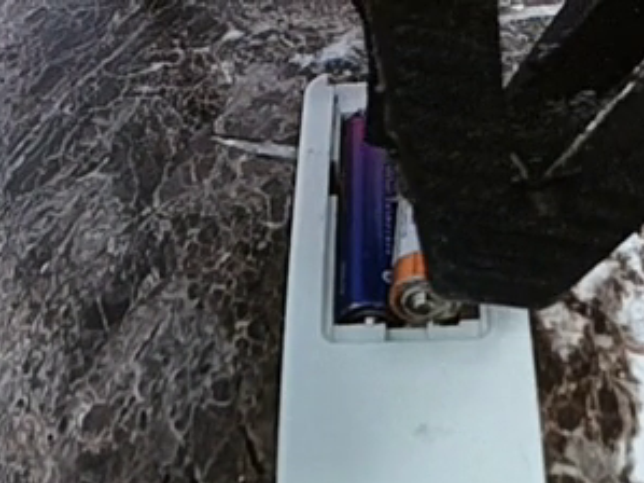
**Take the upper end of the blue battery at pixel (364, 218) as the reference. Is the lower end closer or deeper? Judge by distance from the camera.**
closer

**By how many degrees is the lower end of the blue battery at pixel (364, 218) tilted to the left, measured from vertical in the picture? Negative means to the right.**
-1

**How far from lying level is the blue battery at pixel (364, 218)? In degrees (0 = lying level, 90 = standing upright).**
1 deg

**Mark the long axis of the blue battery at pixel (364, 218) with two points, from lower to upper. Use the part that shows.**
(366, 322) and (363, 115)

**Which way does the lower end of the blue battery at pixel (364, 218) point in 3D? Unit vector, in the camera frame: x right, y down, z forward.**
(-0.02, 0.77, -0.64)

